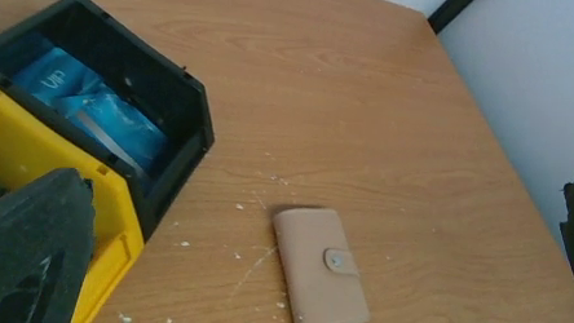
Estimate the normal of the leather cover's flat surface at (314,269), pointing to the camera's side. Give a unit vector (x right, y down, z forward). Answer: [0.52, -0.49, -0.70]
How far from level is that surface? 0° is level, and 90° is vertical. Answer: 1 degree.
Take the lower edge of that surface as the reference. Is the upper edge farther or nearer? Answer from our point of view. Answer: Farther.
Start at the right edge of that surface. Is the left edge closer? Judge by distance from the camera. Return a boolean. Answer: True
